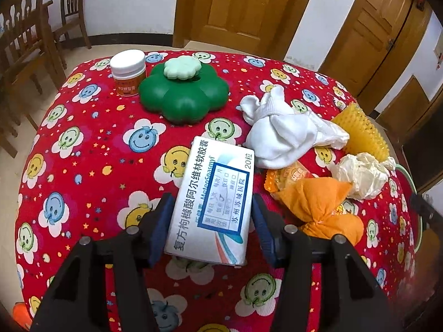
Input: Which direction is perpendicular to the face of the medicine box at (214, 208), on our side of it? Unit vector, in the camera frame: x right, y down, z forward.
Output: (0.16, -0.49, -0.85)
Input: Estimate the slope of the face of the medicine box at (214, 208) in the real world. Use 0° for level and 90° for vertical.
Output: 3°.
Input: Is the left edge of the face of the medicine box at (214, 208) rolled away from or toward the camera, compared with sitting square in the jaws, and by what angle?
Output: Toward by 7°.
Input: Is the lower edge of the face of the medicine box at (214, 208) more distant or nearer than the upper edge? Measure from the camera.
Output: Nearer.
